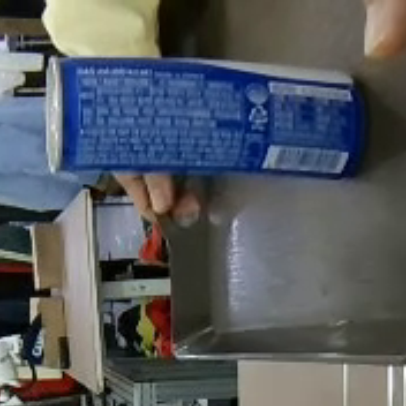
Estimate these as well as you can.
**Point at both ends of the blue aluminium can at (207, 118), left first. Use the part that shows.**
(47, 120) and (367, 128)

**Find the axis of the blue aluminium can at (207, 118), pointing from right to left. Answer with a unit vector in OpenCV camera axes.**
x=-0.98, y=0.00, z=-0.22

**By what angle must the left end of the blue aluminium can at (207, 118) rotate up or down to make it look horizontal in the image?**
Turn it down by 1 degree.

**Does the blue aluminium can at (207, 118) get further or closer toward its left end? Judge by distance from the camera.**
Closer.

